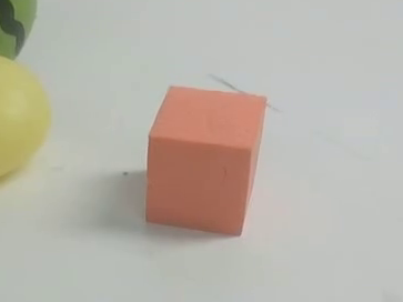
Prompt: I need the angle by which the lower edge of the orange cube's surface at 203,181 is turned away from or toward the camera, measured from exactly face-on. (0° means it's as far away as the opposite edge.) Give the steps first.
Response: Normal (right, down, forward): (-0.15, 0.55, -0.82)
Result: 35 degrees away

